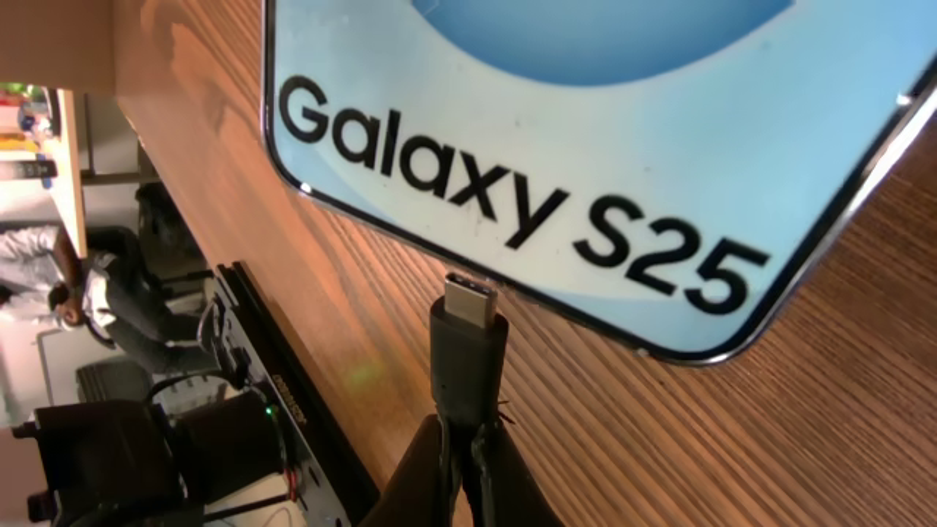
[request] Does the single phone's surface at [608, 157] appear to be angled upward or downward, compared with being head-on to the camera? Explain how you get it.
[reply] Normal (right, down, forward): [-0.38, 0.35, -0.86]
Result: Downward
